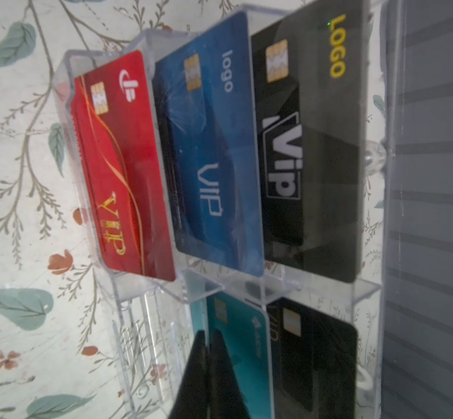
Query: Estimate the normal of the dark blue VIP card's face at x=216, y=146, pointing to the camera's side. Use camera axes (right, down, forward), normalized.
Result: [-0.59, 0.25, -0.77]
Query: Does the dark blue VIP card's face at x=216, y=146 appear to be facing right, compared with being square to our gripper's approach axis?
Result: Nope
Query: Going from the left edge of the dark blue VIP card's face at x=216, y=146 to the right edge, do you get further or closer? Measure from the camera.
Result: Closer
